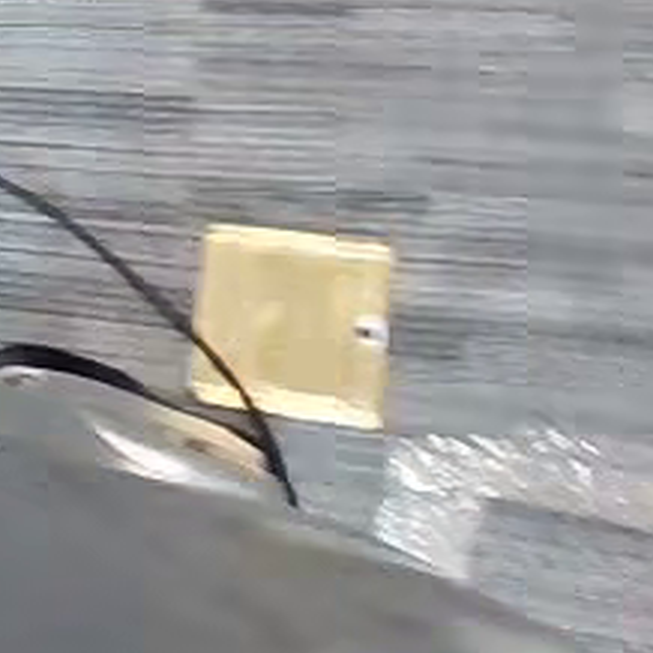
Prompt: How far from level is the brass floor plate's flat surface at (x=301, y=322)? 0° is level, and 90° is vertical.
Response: 1°

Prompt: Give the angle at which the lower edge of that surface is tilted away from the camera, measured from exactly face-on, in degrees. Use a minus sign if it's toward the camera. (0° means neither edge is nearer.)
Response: -4

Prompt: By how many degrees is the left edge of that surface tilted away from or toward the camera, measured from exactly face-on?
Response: 5° toward the camera

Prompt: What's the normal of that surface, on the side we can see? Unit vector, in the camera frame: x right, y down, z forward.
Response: x=0.11, y=-0.06, z=-0.99

